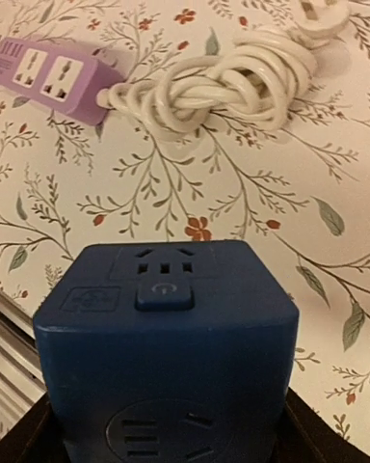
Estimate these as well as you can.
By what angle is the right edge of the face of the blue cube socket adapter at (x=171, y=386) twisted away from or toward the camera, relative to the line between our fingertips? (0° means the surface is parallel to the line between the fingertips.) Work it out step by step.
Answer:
Normal (right, down, forward): x=0.06, y=0.22, z=-0.97
Line between the fingertips: x=1.00, y=-0.02, z=0.06
Result: 0 degrees
